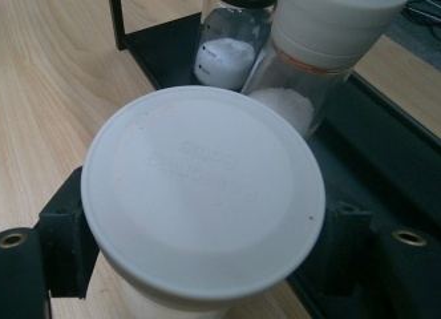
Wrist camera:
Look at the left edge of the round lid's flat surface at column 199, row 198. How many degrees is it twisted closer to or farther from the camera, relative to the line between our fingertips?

0°

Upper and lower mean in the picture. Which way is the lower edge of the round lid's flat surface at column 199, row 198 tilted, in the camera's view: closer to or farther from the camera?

closer

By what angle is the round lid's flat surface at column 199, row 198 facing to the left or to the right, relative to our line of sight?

8° right

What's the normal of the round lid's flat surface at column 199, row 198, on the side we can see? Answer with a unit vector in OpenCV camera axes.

x=0.17, y=-0.52, z=-0.83

